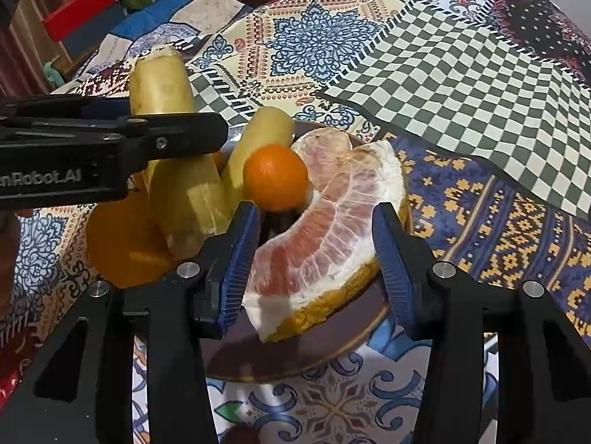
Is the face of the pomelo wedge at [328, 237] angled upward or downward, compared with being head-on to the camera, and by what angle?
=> up by 27°
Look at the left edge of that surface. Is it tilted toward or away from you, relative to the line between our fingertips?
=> away
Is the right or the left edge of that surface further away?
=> left
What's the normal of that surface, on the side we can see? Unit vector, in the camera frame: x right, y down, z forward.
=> x=-0.42, y=-0.47, z=-0.78
